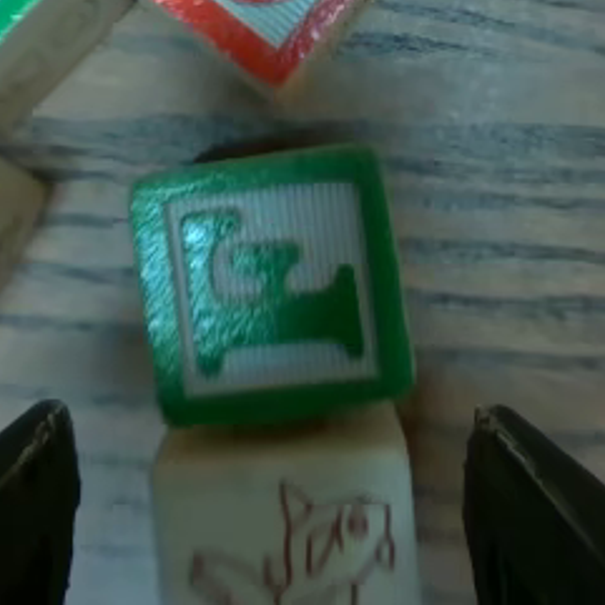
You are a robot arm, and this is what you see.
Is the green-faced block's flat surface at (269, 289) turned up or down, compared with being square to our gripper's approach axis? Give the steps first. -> Normal (right, down, forward): x=0.01, y=0.16, z=-0.99
Fingers: x=-0.03, y=-0.57, z=0.82
Result: up
